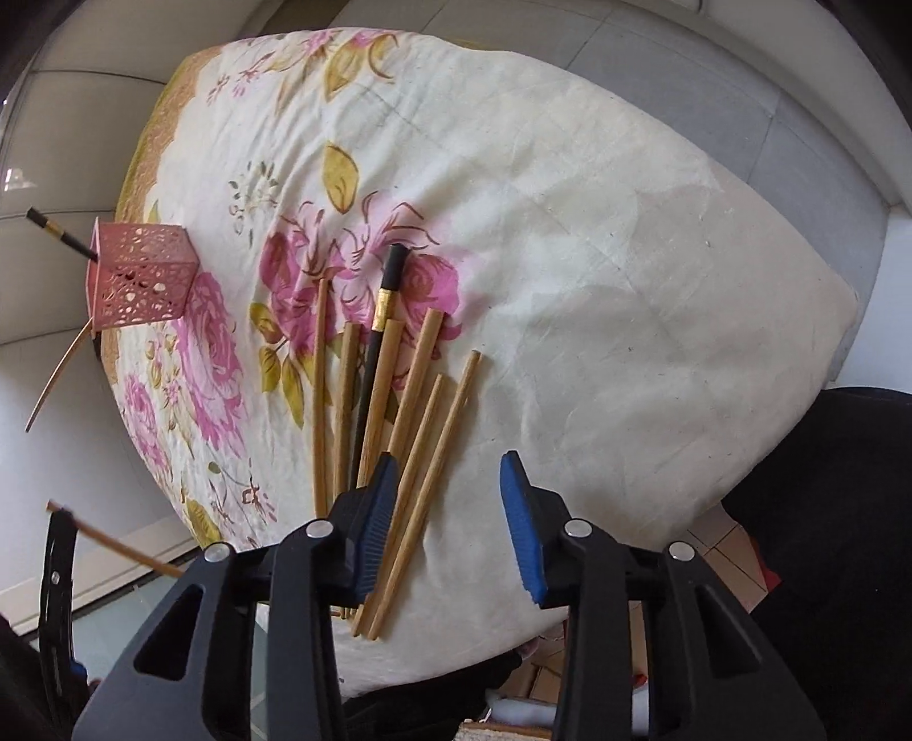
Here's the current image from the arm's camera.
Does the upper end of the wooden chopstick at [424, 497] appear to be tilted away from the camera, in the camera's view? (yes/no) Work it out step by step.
Ends: upper [476, 350]; lower [371, 640]
Axis, lower to upper (right, down, forward): (0.30, -0.91, -0.28)
Result: no
